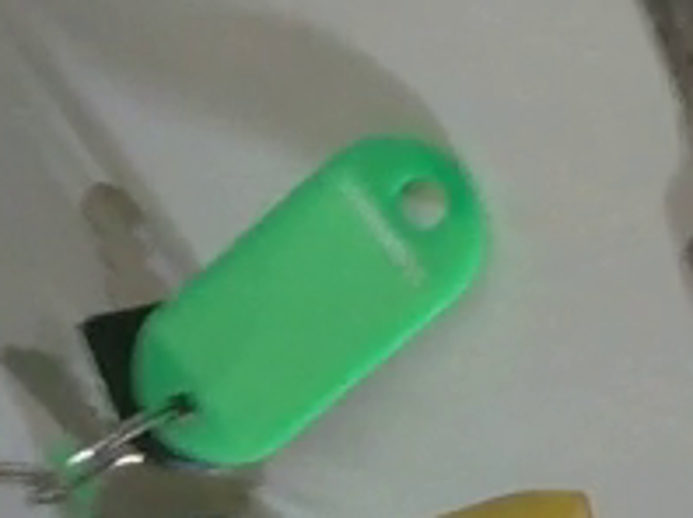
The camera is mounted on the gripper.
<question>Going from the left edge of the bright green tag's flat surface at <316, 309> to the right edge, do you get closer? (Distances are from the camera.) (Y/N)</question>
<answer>Y</answer>
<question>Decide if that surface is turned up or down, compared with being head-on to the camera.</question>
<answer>down</answer>
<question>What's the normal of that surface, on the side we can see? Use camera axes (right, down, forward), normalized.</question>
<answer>x=-0.54, y=0.18, z=-0.82</answer>
